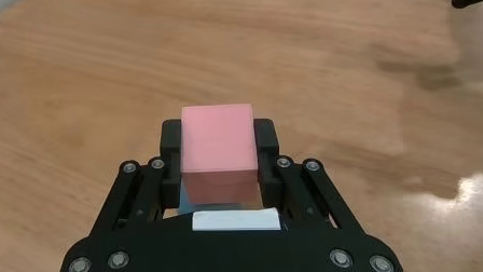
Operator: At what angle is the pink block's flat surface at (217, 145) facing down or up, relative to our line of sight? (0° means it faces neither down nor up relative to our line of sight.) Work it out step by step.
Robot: Normal (right, down, forward): (-0.05, -0.54, -0.84)
Result: Up by 32 degrees.
